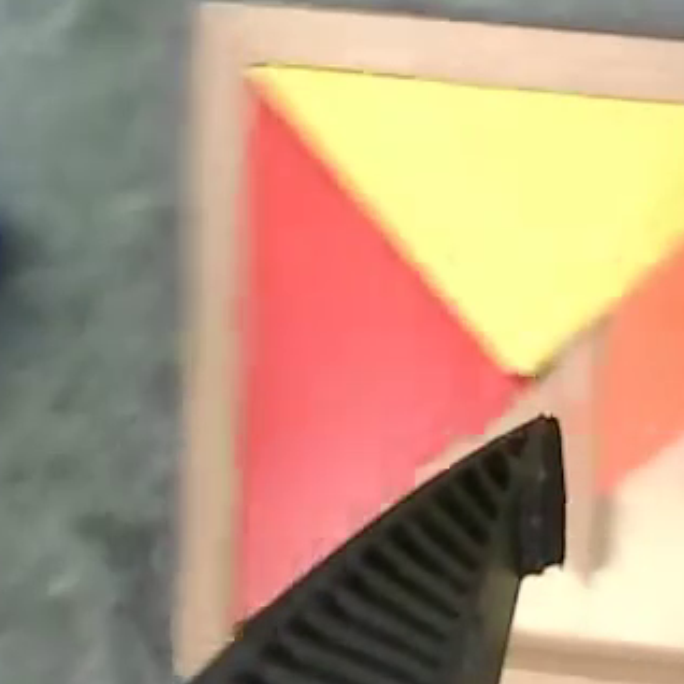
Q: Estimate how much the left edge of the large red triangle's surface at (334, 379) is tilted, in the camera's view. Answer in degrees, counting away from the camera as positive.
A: 20
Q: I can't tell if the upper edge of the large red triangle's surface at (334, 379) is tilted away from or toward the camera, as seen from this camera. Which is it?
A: Toward the camera
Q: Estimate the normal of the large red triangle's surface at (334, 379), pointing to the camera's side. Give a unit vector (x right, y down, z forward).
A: [-0.34, 0.11, -0.93]
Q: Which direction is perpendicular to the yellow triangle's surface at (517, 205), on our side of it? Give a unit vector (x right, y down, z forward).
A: [-0.33, 0.10, -0.94]
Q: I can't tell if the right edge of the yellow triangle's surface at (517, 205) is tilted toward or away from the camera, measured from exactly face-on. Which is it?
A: Toward the camera
